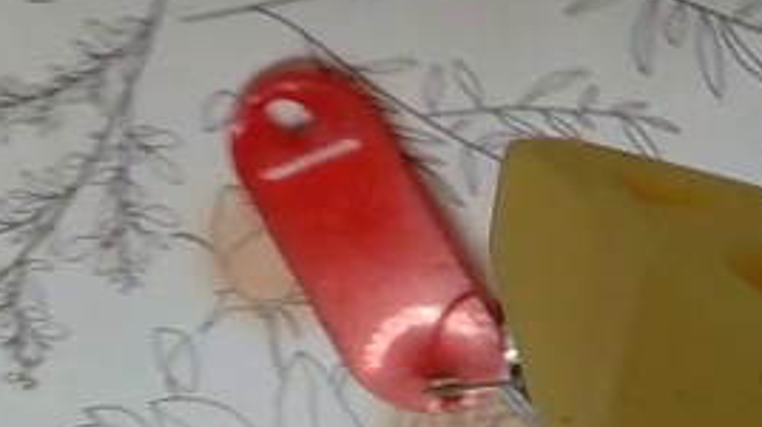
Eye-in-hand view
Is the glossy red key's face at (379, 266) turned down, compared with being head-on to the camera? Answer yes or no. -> yes
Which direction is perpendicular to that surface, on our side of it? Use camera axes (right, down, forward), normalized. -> [-0.10, 0.48, -0.87]
